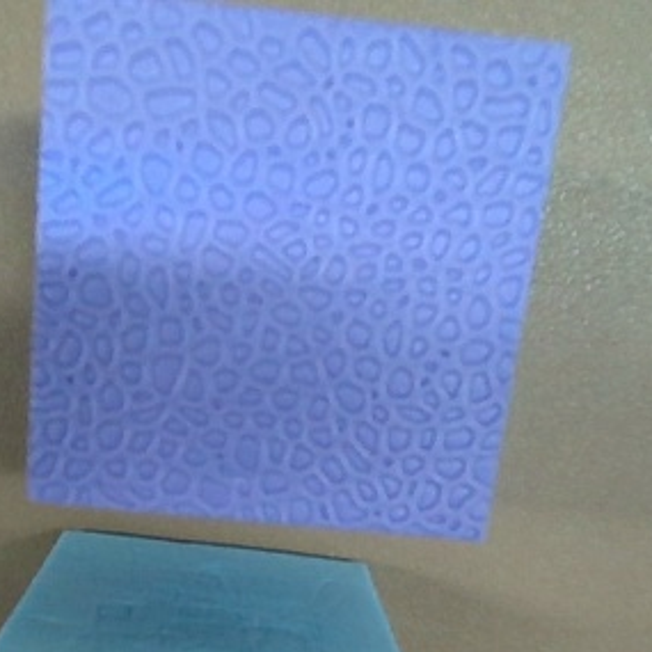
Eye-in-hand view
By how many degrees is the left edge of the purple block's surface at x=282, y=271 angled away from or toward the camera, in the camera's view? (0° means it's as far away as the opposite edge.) 3 deg toward
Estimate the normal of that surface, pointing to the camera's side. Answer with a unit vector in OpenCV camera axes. x=0.10, y=0.05, z=-0.99
